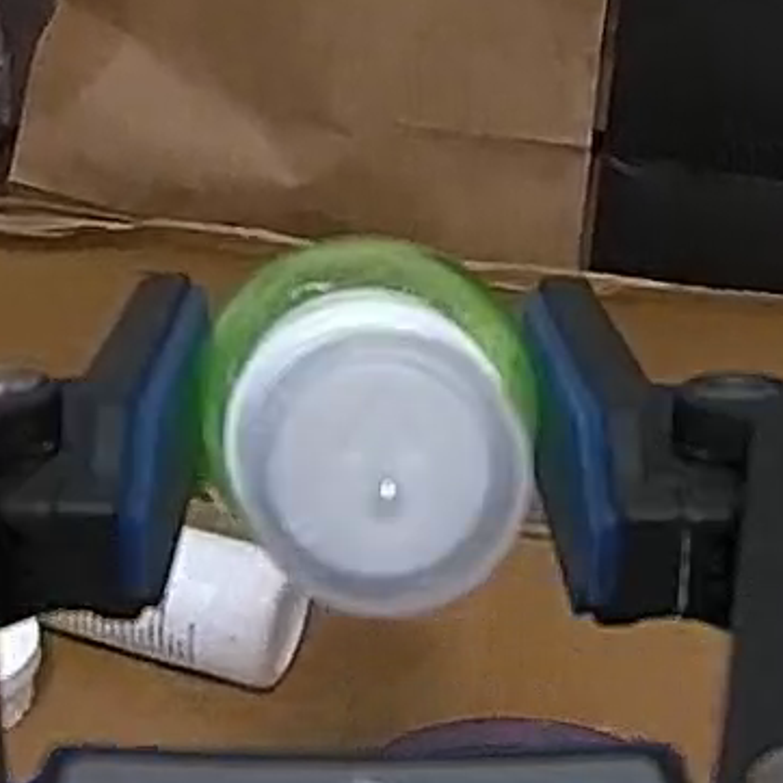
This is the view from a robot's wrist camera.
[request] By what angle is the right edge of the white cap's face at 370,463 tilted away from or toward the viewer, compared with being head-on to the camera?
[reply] 3 deg toward.
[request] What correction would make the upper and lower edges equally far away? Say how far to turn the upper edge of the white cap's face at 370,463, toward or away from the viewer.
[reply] Turn it 5 deg away from the viewer.
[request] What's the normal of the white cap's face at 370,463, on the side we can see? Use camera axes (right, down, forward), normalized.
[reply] [-0.03, 0.03, -1.00]
